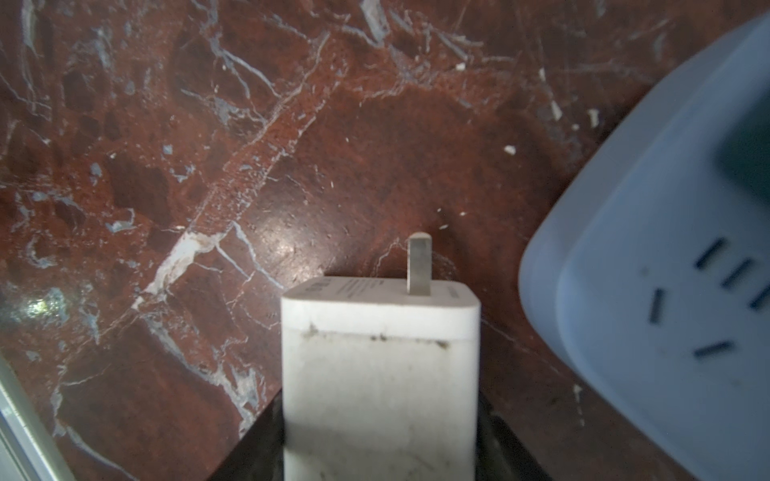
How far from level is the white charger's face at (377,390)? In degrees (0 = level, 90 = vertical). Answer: 2 degrees.
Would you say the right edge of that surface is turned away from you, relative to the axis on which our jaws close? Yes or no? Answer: No.
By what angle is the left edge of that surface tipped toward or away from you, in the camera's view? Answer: 8 degrees away.
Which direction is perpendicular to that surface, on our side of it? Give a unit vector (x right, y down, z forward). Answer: (-0.10, 0.05, -0.99)
